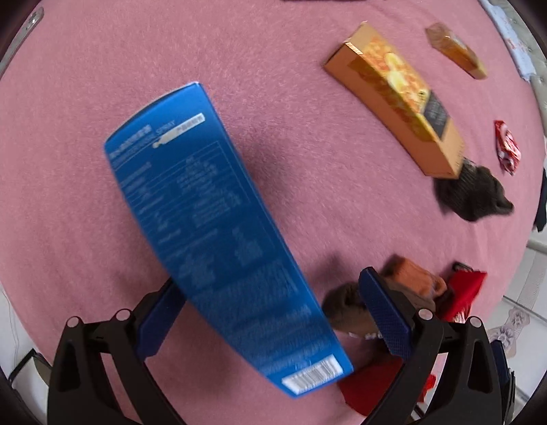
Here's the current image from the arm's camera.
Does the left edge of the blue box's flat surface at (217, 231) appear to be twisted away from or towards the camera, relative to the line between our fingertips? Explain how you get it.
Normal (right, down, forward): (0.16, 0.19, -0.97)
Line between the fingertips: (1.00, 0.01, 0.01)
Result: Towards
